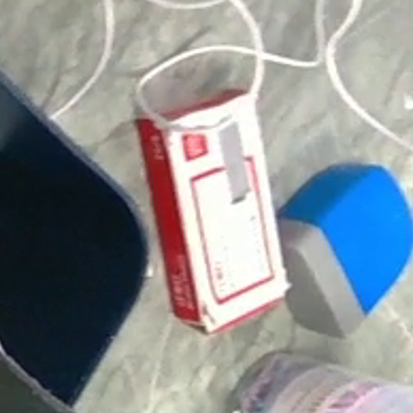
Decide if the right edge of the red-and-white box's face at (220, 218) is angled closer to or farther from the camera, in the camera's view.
farther

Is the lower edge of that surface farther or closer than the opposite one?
farther

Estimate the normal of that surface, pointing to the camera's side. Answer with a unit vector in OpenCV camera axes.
[0.65, 0.11, -0.75]

